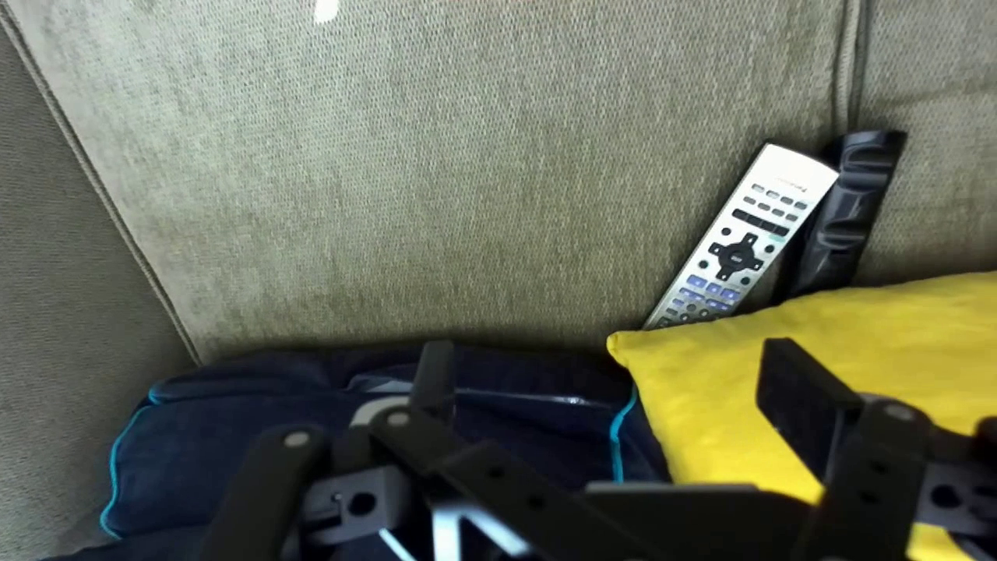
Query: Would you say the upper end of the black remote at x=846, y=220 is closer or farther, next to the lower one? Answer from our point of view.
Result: Closer.
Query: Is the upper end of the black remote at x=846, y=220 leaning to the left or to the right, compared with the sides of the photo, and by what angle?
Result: 23° right.
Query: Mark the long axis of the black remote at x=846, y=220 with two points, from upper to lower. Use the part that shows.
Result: x=885, y=128 and x=809, y=305
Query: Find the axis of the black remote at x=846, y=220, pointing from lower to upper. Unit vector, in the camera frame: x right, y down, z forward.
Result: x=0.09, y=-0.86, z=-0.49
